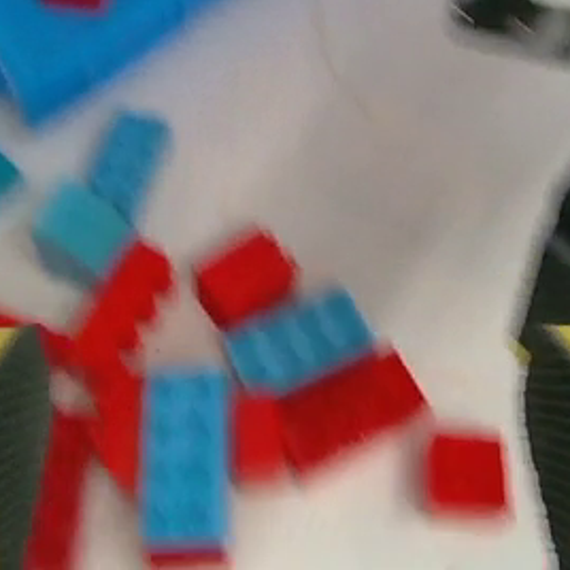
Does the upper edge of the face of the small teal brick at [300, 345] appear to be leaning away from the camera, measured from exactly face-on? Yep.
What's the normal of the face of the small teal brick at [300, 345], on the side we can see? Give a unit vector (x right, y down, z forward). (0.06, -0.41, -0.91)
